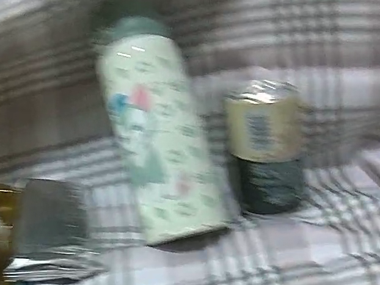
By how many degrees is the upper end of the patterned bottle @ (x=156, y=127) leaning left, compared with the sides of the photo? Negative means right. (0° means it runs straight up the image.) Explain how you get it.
Ends: upper (x=116, y=18); lower (x=192, y=238)
Result: 19

